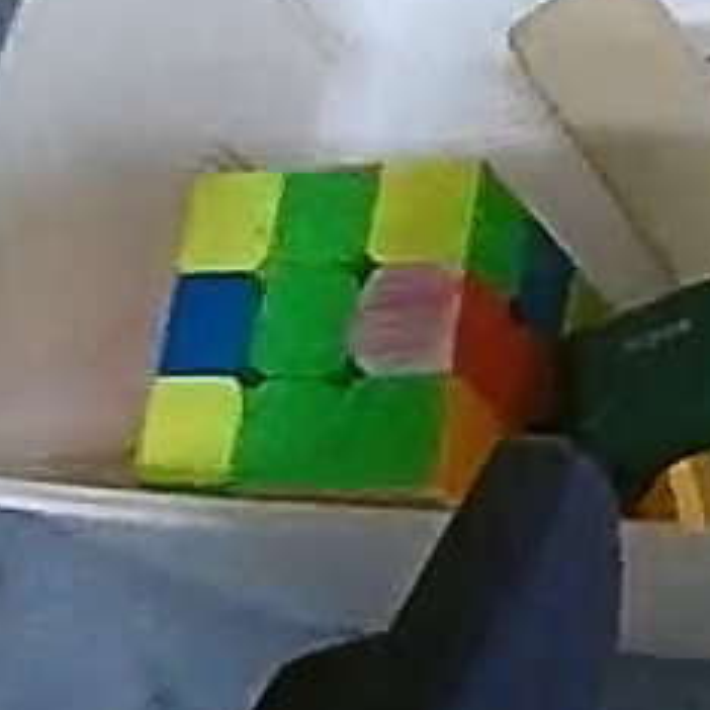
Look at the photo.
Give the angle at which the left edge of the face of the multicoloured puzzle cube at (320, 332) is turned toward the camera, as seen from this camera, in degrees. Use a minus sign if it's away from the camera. -31
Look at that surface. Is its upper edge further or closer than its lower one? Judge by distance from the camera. further
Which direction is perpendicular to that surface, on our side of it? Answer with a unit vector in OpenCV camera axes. (-0.46, -0.40, -0.79)
